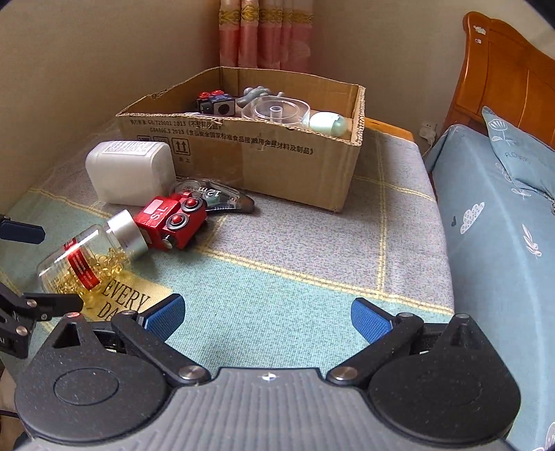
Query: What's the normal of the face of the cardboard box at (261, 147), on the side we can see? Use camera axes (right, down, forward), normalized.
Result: x=-0.27, y=0.68, z=-0.68
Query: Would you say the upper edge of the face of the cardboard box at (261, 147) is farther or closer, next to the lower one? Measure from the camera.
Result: Closer
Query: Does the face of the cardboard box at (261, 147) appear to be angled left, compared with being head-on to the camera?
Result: Yep
